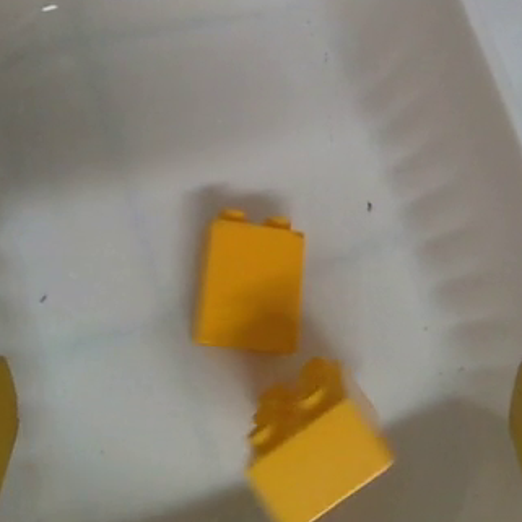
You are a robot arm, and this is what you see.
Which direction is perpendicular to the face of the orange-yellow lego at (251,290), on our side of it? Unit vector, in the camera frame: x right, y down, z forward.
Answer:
x=0.26, y=-0.13, z=-0.96
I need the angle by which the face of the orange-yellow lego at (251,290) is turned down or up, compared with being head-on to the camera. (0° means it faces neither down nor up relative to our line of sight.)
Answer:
up by 5°
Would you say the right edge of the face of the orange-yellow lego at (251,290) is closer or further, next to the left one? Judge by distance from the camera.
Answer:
further
